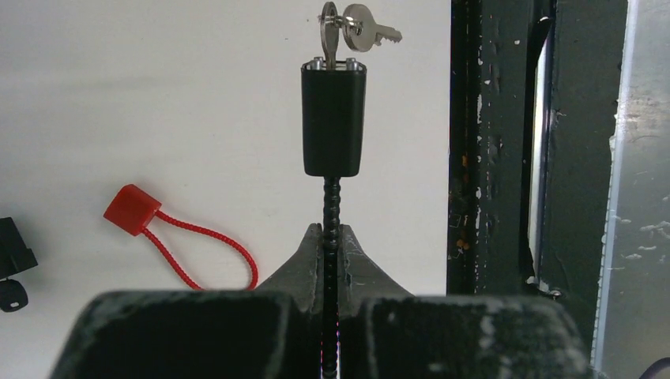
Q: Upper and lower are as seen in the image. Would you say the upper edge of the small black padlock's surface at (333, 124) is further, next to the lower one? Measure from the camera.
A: no
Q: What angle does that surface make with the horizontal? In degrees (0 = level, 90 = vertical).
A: 14 deg
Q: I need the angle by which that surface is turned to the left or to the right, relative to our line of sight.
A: left by 5 deg
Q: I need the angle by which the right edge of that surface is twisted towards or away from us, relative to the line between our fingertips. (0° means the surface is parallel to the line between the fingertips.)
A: towards by 4 deg
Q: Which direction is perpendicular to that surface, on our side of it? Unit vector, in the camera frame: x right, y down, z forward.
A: x=-0.08, y=0.41, z=-0.91
